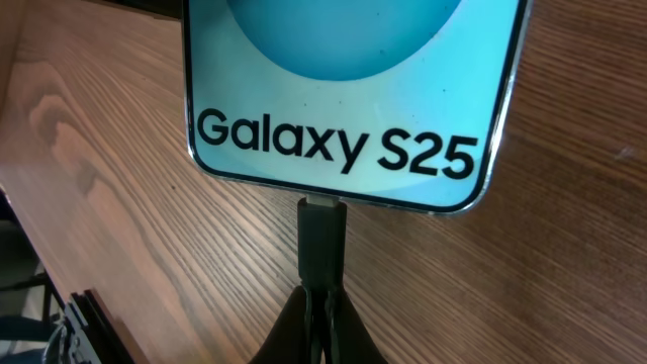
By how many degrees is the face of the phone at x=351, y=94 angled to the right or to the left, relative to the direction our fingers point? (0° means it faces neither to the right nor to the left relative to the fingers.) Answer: left by 15°
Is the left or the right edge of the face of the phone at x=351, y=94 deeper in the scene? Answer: left
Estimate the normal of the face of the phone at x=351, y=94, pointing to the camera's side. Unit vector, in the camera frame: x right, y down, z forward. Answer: (-0.26, 0.27, -0.93)
